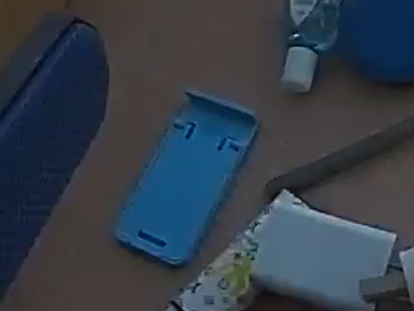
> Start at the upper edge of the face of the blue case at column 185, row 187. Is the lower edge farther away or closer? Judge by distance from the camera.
closer
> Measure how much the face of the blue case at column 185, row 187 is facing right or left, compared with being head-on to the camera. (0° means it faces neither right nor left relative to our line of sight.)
20° left
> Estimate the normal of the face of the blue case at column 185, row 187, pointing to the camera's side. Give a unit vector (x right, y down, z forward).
x=-0.29, y=-0.43, z=-0.86
